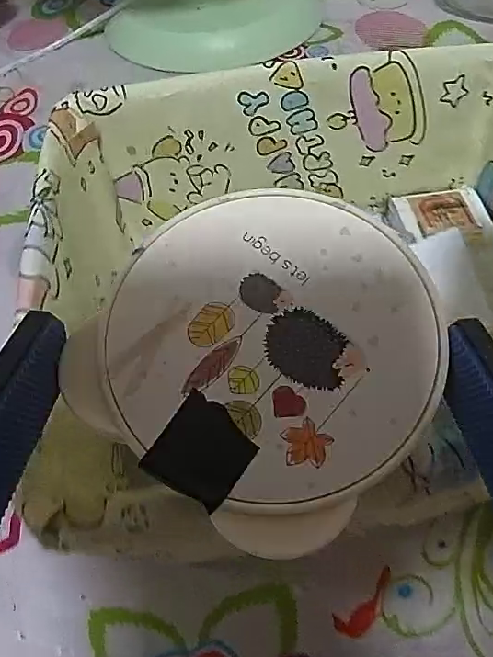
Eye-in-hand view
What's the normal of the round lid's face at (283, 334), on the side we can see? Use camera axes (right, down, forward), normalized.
x=-0.01, y=-0.34, z=-0.94
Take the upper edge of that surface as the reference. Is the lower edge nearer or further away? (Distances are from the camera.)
Nearer.
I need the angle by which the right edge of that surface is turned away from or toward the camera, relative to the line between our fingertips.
1° toward.
